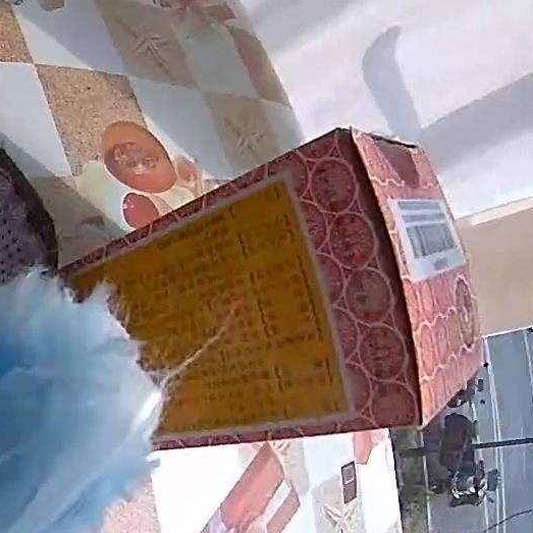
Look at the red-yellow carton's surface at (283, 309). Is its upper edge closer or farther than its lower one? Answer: closer
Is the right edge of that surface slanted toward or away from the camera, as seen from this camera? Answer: toward
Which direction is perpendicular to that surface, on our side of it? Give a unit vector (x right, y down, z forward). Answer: (-0.52, 0.11, -0.85)
